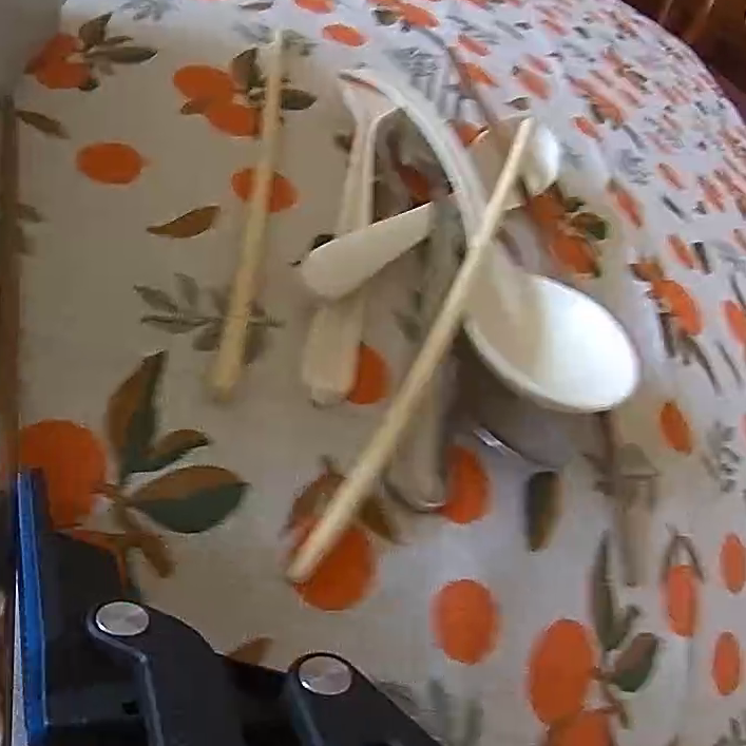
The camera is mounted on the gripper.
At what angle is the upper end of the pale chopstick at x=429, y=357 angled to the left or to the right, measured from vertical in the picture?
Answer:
right by 27°
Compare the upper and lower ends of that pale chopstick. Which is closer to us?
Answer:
lower
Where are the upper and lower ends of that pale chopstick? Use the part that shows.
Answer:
x=527, y=116 and x=293, y=580
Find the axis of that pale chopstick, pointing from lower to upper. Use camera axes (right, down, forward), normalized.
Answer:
[0.44, -0.70, 0.56]
